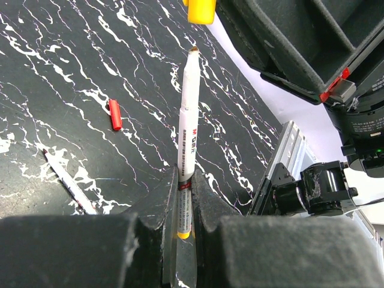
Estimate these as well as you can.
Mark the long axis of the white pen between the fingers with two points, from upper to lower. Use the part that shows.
(x=192, y=46) and (x=182, y=238)
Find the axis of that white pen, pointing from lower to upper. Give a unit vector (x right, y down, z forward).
[0.05, -0.88, -0.47]
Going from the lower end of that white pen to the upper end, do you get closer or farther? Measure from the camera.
closer
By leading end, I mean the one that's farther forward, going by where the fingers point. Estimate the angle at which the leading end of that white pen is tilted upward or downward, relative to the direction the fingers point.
69° up
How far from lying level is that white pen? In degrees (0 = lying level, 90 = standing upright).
43°
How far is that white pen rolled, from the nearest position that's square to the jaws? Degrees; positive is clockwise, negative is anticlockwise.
3
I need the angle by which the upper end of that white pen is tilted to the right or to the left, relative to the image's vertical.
3° right
